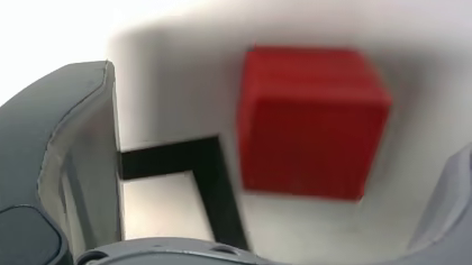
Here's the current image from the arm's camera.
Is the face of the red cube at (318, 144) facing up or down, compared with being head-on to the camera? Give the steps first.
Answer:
Normal (right, down, forward): [0.02, 0.55, -0.84]
Result: down
